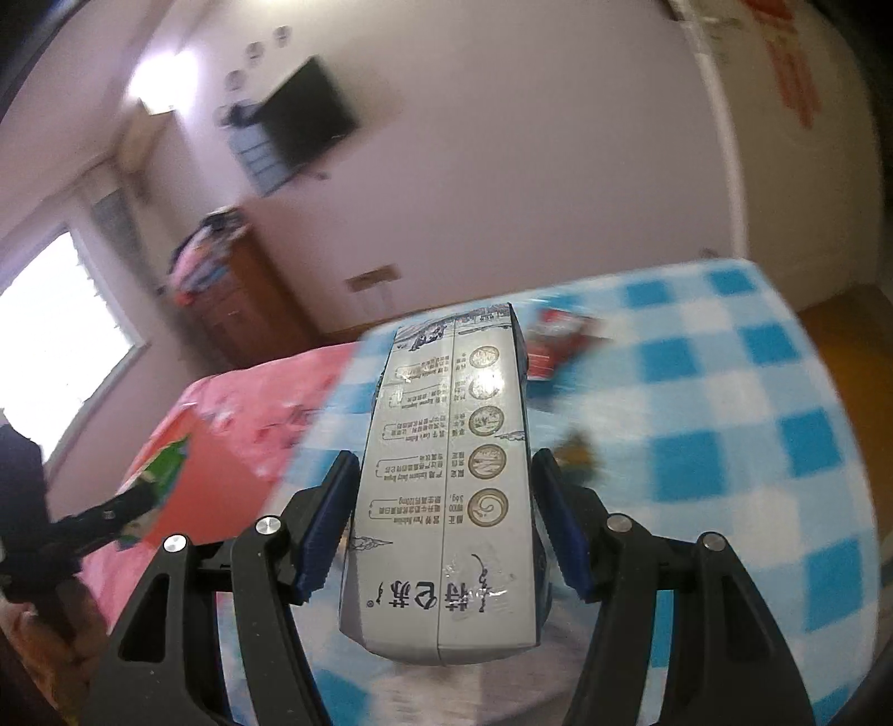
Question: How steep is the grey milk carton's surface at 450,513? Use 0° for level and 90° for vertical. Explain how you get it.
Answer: Normal (right, down, forward): (-0.30, -0.67, -0.68)
Up: (-0.42, -0.72, -0.55)
Result: 11 degrees

